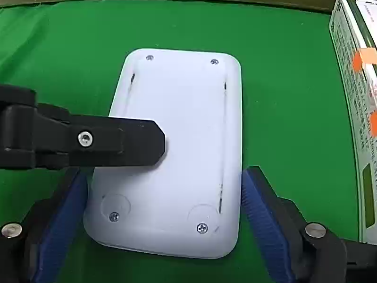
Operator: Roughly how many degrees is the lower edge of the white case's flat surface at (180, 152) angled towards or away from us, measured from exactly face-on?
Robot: 20 degrees towards
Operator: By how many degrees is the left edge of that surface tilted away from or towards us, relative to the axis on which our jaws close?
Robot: 6 degrees away
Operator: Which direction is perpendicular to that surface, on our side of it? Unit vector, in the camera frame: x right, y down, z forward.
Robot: [-0.02, -0.38, -0.93]
